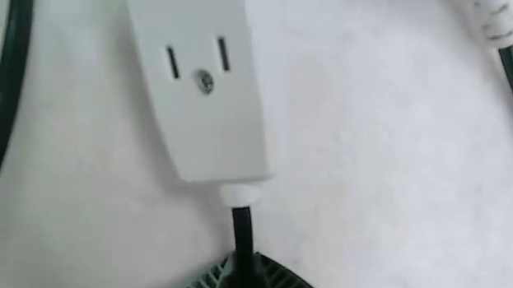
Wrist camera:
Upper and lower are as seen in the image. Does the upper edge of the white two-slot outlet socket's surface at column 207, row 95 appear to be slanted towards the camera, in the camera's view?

yes

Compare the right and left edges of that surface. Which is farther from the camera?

the left edge

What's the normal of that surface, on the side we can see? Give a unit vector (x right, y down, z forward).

x=-0.14, y=0.36, z=-0.92

